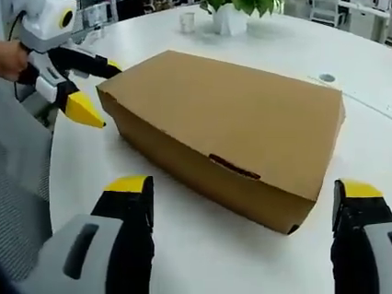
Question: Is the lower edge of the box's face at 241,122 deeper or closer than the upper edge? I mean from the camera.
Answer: Closer

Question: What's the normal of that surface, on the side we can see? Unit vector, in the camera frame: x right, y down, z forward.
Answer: x=-0.15, y=-0.67, z=-0.73

